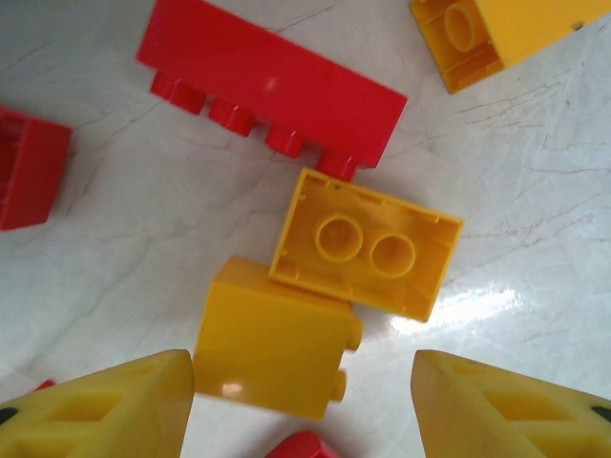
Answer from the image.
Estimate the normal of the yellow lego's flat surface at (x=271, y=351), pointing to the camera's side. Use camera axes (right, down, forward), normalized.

(0.06, 0.14, -0.99)

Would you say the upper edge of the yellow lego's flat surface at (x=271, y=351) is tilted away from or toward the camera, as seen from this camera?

Toward the camera

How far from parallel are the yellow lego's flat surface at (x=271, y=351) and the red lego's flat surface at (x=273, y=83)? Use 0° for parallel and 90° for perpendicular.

1 degree

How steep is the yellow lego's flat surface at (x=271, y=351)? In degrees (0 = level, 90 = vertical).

1 degree

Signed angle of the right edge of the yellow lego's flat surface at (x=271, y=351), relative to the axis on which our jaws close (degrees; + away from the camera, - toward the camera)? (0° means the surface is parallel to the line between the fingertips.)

3

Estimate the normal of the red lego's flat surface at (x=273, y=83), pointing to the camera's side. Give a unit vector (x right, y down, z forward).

(0.05, 0.15, -0.99)

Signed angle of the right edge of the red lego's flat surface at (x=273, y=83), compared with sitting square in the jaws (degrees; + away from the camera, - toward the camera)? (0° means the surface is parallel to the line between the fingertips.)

2

